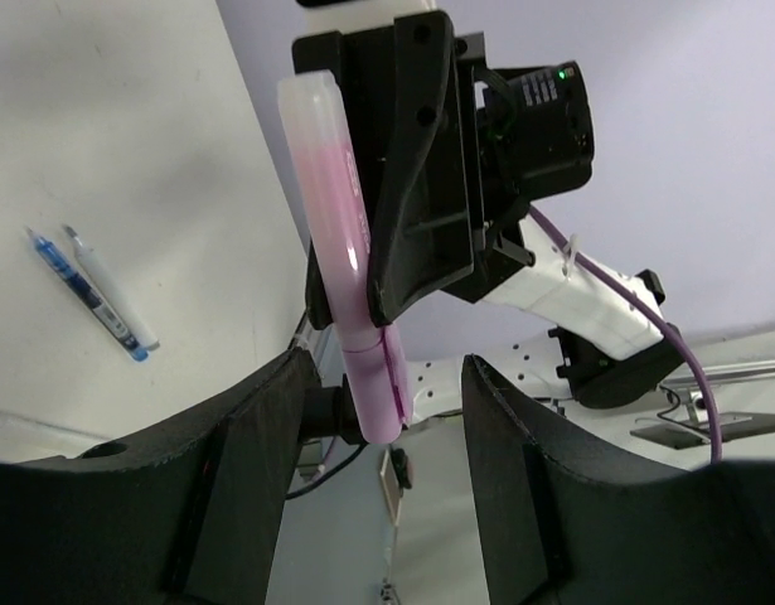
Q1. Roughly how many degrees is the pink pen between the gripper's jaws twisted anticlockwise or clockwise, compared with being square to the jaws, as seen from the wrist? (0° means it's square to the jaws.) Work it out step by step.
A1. Ends: upper column 303, row 74; lower column 388, row 442
Axis, lower to upper (right, down, forward): (-0.18, -0.90, -0.40)
Fingers: (0.03, -0.77, 0.64)
Result: Anticlockwise by 11°.

